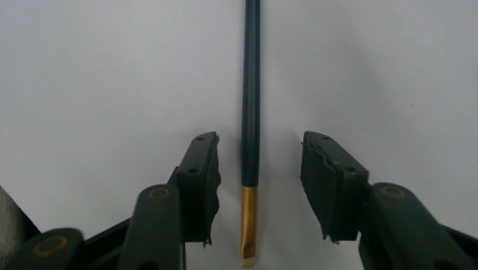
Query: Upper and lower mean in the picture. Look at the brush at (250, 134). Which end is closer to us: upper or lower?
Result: the upper end
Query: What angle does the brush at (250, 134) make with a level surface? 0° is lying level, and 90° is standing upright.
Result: 1 degree
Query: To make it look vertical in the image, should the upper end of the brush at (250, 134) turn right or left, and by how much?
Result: turn it 1 degree left
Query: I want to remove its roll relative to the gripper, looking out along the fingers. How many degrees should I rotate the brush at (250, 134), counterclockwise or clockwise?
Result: 0 degrees
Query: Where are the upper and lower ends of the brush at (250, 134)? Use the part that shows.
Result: (253, 0) and (248, 268)
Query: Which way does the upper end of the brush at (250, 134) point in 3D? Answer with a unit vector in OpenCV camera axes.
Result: [0.01, -0.99, -0.11]
